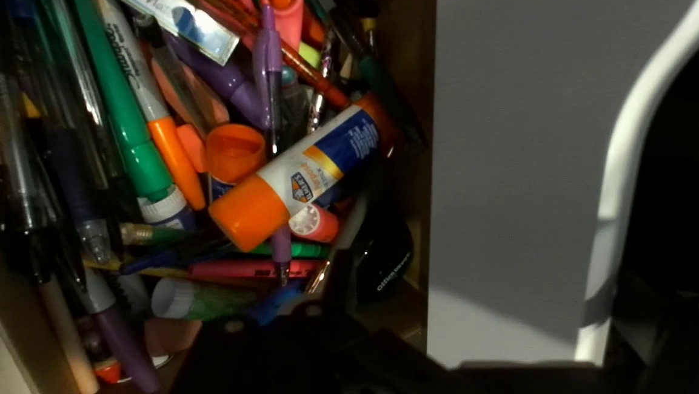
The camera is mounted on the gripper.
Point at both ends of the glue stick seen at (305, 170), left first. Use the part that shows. (226, 234) and (381, 107)
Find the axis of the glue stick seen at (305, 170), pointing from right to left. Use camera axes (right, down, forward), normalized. x=-0.71, y=0.63, z=-0.32
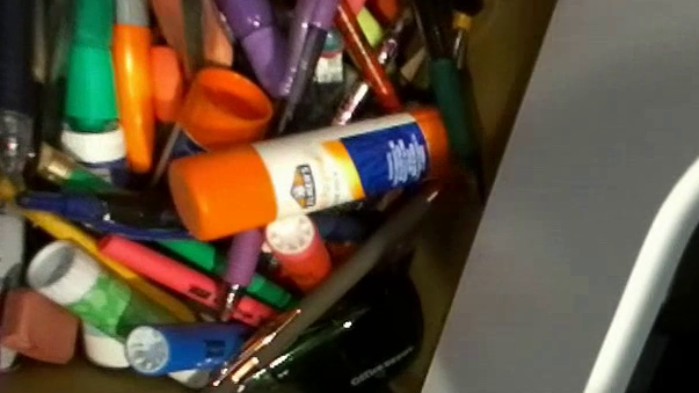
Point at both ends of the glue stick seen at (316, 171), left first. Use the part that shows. (176, 208) and (446, 137)
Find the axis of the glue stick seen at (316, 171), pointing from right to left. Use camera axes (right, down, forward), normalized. x=-0.88, y=0.28, z=-0.39
